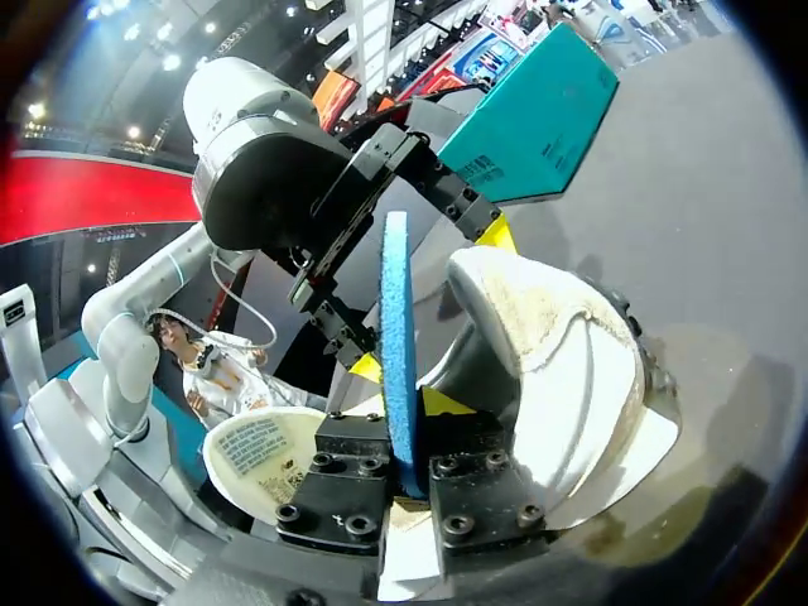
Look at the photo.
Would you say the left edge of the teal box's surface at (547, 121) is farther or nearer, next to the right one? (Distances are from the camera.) nearer
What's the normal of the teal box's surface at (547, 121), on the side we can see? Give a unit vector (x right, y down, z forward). (0.12, 0.29, -0.95)
